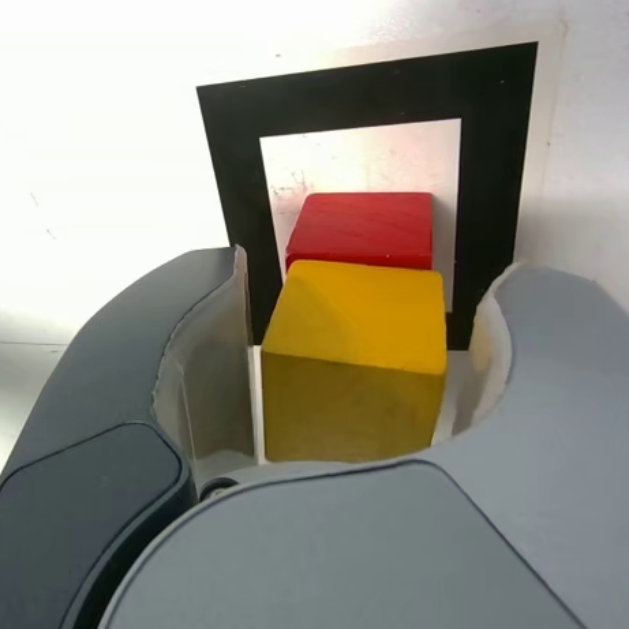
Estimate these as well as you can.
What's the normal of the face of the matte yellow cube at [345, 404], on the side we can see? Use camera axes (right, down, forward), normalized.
x=-0.14, y=0.47, z=-0.87

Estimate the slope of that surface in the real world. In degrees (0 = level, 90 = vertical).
9 deg

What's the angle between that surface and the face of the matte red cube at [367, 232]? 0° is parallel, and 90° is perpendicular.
81 deg

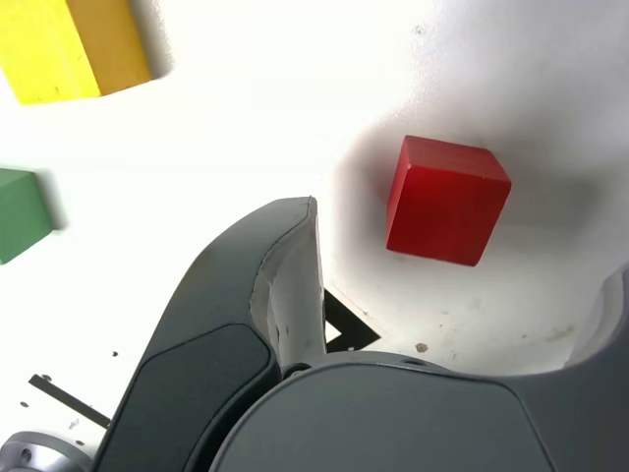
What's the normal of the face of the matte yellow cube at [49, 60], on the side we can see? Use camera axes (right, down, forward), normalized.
x=-0.15, y=0.49, z=-0.86

